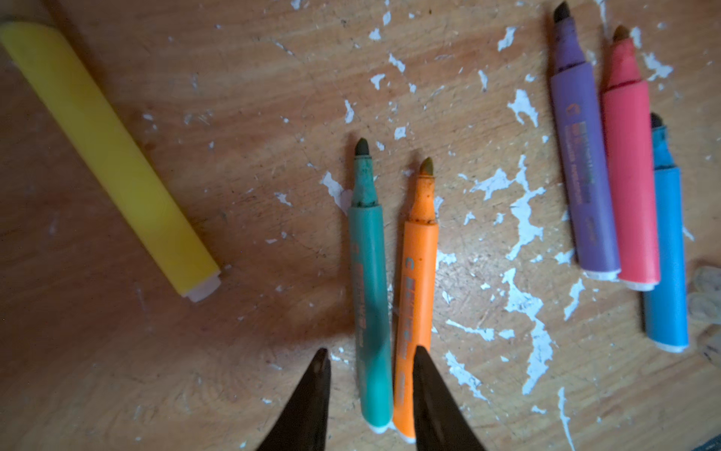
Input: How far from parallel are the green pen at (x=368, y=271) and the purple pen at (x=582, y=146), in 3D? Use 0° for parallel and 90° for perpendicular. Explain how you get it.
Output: Ends: upper (x=360, y=138); lower (x=378, y=433)
Axis, lower to upper (right, down, forward): x=-0.06, y=-0.99, z=-0.16
Other ends: upper (x=561, y=3); lower (x=601, y=280)
Other axis, lower to upper: x=-0.29, y=-0.94, z=-0.19
Result: 14 deg
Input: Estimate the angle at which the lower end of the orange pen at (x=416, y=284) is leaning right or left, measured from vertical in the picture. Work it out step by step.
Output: Ends: lower (x=399, y=440); upper (x=430, y=158)
Result: left by 6 deg
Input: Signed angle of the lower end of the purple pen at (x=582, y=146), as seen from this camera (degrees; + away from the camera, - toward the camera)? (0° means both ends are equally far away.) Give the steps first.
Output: Ends: lower (x=601, y=280); upper (x=561, y=3)
Axis, upper to lower (right, down, forward): x=0.29, y=0.94, z=0.19
Result: 8
